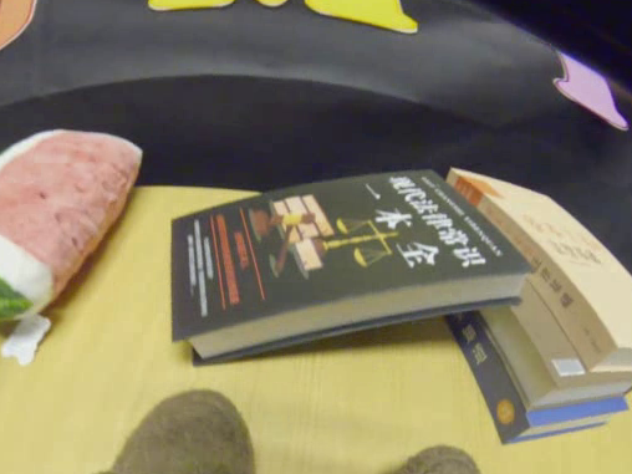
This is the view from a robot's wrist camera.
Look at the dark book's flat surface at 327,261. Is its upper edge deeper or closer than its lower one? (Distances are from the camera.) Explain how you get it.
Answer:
Normal (right, down, forward): (-0.17, -0.77, -0.61)
Result: deeper
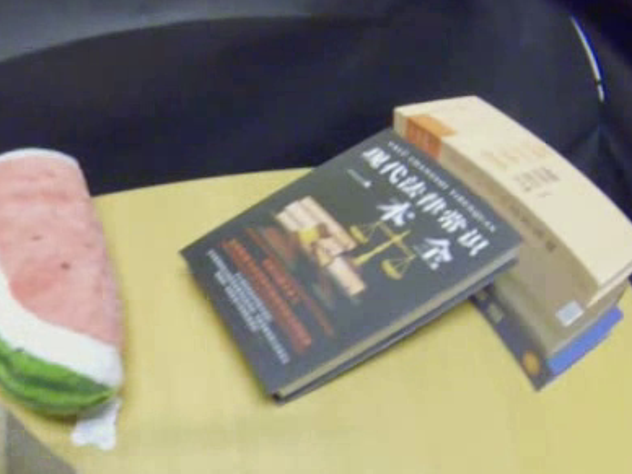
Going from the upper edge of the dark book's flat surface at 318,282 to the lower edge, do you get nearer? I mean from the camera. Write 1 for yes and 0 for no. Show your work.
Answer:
Normal (right, down, forward): (-0.17, -0.54, -0.82)
Result: 1
